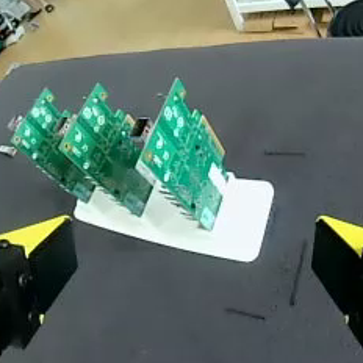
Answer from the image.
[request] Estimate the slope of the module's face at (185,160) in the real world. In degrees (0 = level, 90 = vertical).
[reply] 89 degrees
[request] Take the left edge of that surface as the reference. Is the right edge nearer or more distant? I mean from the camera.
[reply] more distant
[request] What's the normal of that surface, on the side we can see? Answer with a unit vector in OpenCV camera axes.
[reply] [0.85, 0.11, -0.51]
